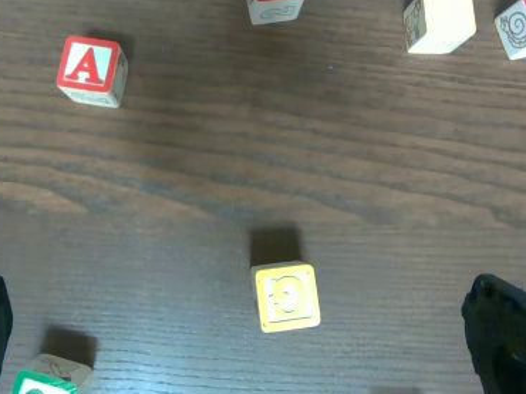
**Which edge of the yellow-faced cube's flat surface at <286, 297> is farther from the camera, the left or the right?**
right

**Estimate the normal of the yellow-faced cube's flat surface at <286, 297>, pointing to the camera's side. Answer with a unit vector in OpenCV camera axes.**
[0.11, -0.07, -0.99]

